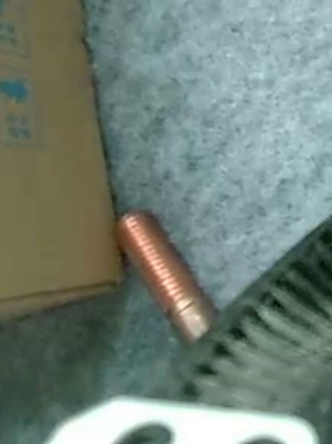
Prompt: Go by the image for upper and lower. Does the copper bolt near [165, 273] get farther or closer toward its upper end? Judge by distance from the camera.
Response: farther

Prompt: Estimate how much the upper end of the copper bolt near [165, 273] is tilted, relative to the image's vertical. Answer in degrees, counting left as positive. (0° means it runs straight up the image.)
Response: 34

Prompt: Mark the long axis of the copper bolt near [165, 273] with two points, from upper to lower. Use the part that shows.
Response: [125, 214] and [205, 332]

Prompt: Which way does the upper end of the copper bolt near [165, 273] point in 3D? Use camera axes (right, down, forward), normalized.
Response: x=-0.50, y=-0.75, z=0.42

